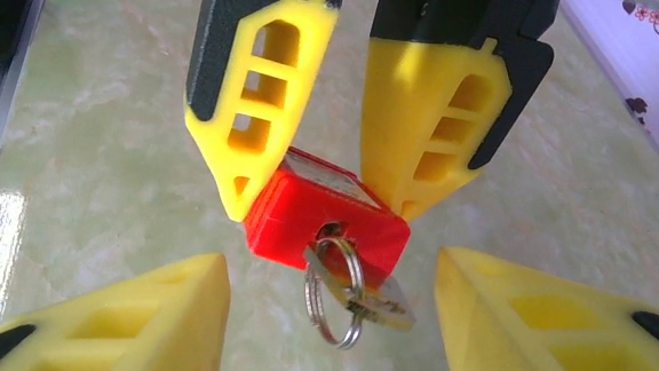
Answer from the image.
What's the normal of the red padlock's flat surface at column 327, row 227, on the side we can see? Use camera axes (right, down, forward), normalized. x=0.30, y=0.37, z=-0.88
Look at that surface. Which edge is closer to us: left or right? Left.
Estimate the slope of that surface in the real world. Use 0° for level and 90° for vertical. 48°.
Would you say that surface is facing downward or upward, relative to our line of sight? Down.
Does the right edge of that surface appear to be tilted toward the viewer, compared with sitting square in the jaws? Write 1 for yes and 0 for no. 0
